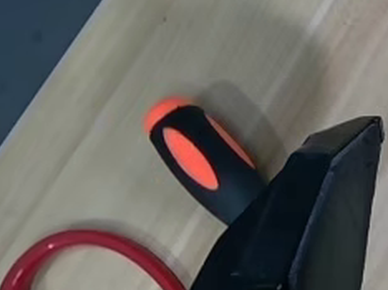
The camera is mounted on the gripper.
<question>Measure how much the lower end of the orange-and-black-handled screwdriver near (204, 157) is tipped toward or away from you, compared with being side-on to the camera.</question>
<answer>Toward by 23 degrees.</answer>
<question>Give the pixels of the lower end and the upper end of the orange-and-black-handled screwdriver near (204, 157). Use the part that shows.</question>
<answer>(248, 208) and (157, 103)</answer>
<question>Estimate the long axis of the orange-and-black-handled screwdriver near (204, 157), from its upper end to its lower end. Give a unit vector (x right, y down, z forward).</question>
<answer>[0.56, 0.72, -0.41]</answer>
